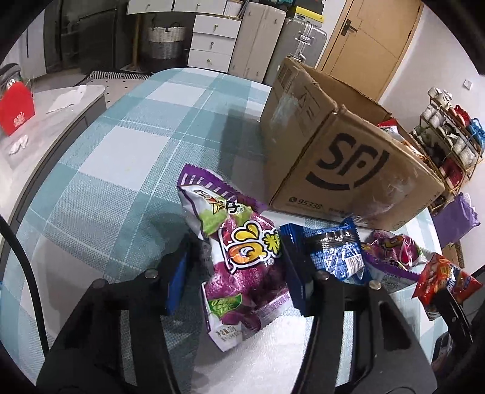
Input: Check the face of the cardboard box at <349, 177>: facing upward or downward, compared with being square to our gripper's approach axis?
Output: down
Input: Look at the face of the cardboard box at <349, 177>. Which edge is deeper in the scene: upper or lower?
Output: the lower edge
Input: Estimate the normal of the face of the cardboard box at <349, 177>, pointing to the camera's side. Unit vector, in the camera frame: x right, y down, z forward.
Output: (-0.09, 0.81, -0.58)
